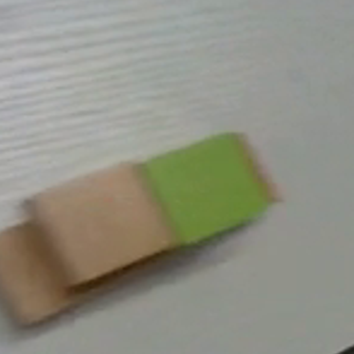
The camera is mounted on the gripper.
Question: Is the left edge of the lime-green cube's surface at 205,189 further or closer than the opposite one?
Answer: Closer.

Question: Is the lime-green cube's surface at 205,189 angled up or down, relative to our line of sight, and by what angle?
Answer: 7 degrees up.

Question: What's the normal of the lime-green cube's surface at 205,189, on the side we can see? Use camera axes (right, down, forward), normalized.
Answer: x=0.26, y=-0.13, z=-0.96

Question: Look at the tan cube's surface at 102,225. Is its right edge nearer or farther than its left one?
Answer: Farther.

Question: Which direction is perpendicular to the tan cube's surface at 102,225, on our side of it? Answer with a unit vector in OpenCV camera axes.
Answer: x=0.24, y=-0.13, z=-0.96

